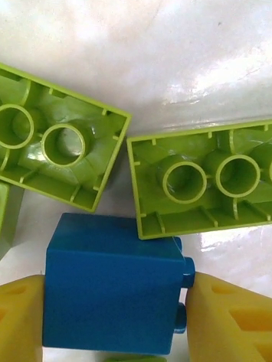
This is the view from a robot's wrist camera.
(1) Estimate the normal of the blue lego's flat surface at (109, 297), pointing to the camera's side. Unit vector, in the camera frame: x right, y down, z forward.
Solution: (0.09, 0.20, -0.98)
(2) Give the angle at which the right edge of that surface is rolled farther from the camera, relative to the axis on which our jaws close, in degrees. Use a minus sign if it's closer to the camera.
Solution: 2
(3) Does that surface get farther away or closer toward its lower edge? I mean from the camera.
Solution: Farther away
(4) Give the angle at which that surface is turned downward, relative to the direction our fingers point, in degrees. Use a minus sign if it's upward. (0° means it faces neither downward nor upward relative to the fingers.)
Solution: -15
